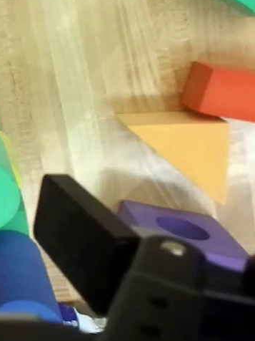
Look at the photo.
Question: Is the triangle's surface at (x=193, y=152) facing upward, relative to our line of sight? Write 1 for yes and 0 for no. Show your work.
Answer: Normal (right, down, forward): [0.21, 0.38, -0.90]
Result: 0

